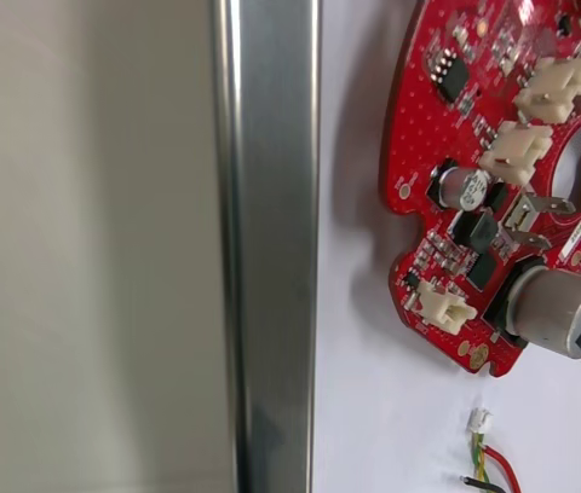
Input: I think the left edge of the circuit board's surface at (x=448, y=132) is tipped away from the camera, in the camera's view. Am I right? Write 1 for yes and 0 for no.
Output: 0
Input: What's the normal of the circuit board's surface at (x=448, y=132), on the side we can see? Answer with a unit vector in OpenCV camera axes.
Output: [0.33, 0.10, -0.94]
